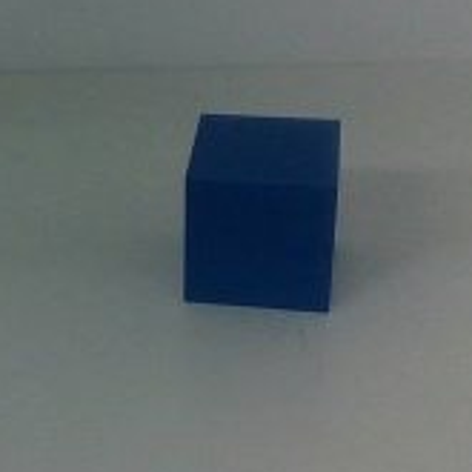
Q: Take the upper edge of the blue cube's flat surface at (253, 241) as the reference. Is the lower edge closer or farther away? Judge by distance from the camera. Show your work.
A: Normal (right, down, forward): x=-0.06, y=0.58, z=-0.82
Result: farther away
